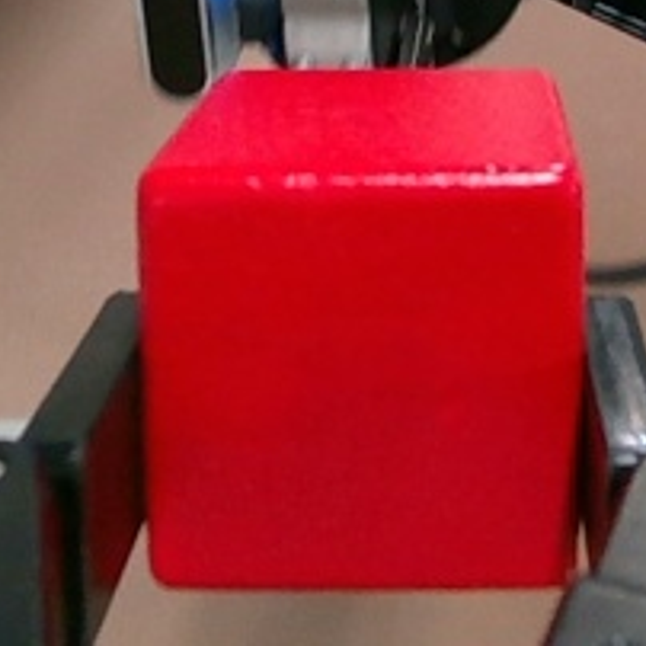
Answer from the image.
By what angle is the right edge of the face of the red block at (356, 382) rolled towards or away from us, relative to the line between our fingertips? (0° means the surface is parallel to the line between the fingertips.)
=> 1 deg away
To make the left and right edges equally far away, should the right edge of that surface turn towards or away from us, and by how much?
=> turn it 3 deg away from us
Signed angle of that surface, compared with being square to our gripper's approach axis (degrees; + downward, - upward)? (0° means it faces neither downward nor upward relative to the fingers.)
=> 0
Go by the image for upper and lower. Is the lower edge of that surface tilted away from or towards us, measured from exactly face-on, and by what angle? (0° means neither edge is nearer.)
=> 26 deg away
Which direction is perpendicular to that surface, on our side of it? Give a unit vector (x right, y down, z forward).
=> (-0.07, 0.40, -0.91)
